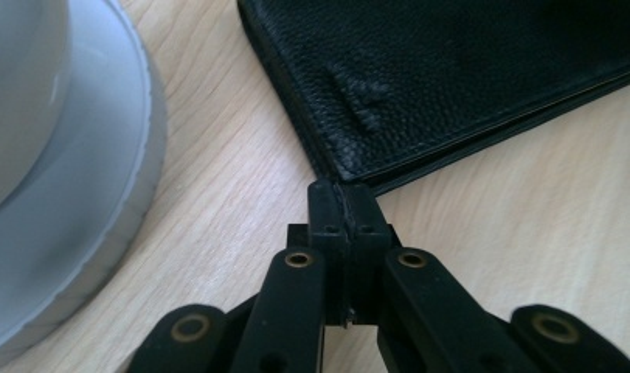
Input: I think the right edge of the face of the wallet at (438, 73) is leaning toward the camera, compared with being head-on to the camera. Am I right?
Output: no
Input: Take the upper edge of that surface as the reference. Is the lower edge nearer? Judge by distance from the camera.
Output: yes
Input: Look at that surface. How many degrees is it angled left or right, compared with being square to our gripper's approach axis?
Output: right by 6 degrees
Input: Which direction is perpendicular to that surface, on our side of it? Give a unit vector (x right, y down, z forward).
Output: (0.12, -0.30, -0.95)
